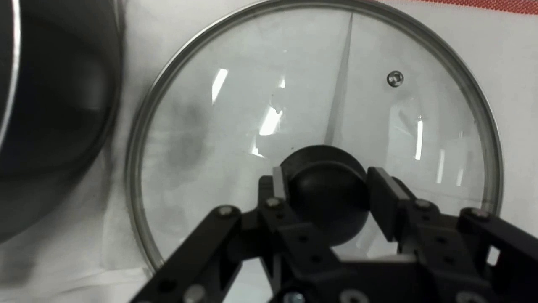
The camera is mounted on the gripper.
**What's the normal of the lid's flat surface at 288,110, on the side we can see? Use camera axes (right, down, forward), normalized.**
[-0.01, 0.08, -1.00]

